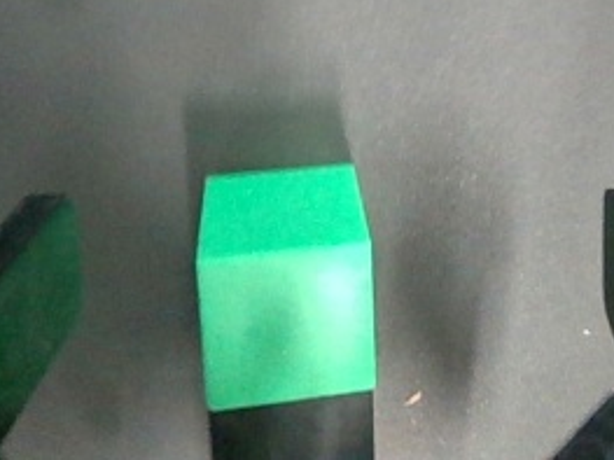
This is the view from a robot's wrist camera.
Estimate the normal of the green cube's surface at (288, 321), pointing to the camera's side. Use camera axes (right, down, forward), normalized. [0.05, 0.46, -0.89]
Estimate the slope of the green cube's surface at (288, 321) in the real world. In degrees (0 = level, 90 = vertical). 4°
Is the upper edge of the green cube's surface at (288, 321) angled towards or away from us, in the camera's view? Towards
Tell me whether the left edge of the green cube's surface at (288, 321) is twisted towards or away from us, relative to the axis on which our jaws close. Towards
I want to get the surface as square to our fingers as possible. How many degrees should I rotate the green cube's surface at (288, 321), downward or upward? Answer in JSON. {"turn": "up", "degrees": 3}
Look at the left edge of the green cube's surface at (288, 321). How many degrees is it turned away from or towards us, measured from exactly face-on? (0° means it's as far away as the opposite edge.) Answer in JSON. {"direction": "towards", "degrees": 2}
